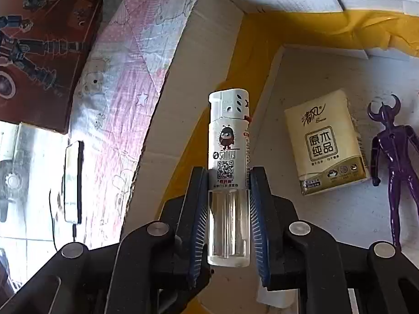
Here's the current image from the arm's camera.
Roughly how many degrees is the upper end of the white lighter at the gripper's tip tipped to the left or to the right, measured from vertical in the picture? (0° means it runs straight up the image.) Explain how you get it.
Ends: upper <226, 88>; lower <231, 266>
Result: to the left by 1 degree
